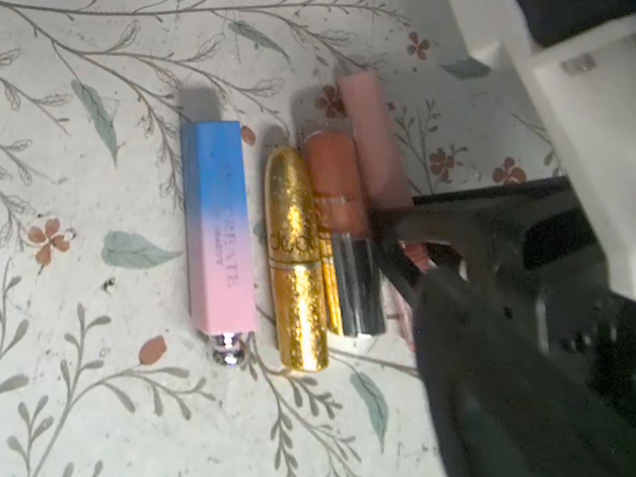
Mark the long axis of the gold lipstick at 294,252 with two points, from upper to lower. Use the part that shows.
281,147 and 308,371
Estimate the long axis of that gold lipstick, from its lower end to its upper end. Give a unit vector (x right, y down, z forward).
[-0.08, -0.98, -0.18]
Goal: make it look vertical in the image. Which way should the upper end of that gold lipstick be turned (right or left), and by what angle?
turn it 7° right
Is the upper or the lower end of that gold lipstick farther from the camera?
lower
